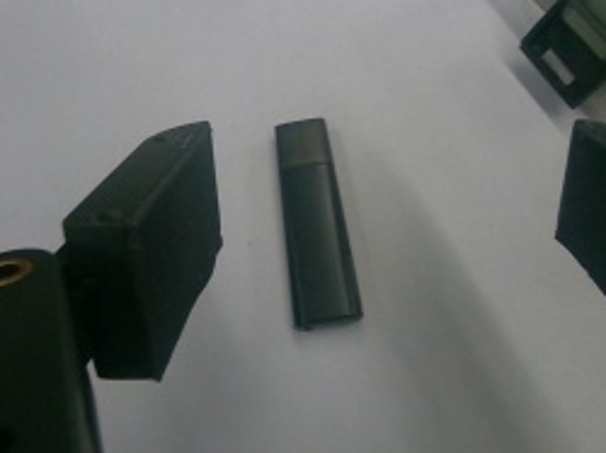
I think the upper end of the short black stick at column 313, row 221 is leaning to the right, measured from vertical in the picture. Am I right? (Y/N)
N
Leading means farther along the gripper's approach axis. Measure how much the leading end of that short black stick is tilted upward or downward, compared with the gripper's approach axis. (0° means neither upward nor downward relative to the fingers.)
up by 48°
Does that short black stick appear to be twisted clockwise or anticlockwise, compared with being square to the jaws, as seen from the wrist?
anticlockwise
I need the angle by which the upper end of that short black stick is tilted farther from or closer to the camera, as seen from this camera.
farther by 20°
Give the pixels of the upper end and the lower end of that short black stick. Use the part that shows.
column 297, row 120 and column 330, row 324
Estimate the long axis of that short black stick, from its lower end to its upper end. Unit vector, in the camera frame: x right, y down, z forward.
(-0.15, -0.94, 0.32)
